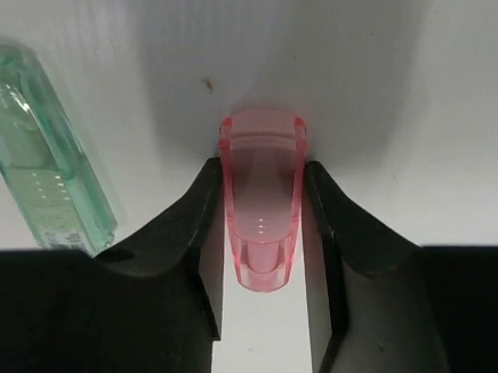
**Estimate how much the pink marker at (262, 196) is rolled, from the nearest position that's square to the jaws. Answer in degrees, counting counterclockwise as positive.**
2

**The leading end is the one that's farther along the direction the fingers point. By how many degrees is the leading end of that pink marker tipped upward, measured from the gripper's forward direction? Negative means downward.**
66

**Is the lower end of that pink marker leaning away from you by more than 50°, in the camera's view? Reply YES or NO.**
NO

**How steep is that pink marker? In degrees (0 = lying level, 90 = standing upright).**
11°.

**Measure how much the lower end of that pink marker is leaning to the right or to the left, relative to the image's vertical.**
3° right.

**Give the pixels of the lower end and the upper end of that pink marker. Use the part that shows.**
(268, 291) and (257, 108)

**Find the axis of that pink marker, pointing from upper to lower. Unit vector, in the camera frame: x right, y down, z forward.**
x=0.06, y=0.81, z=0.58

